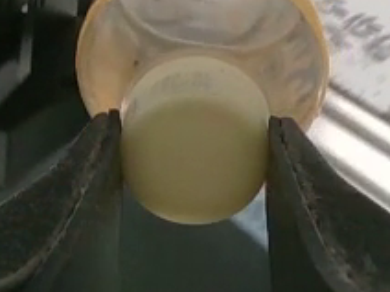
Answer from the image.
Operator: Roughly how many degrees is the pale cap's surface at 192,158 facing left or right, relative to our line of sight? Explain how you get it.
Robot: Normal (right, down, forward): x=0.03, y=0.36, z=-0.93
Result: Right by 1 deg.
